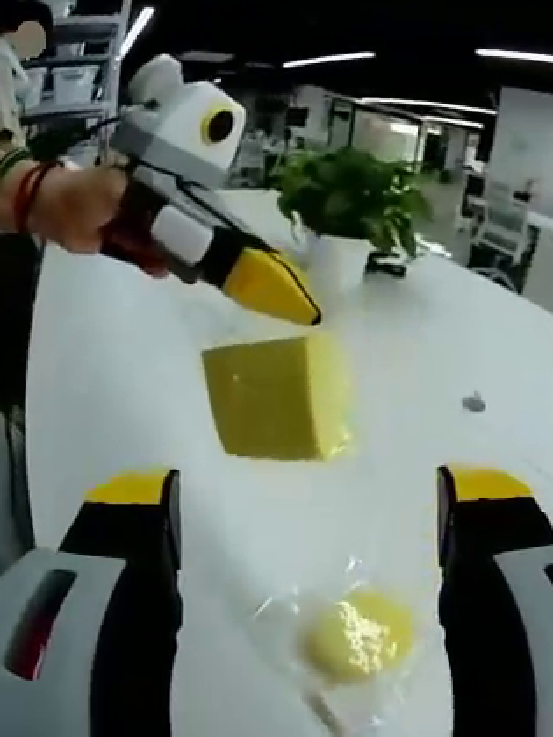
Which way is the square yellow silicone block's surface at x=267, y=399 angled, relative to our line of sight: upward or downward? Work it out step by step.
Normal (right, down, forward): [-0.56, 0.17, -0.81]
Result: Down.
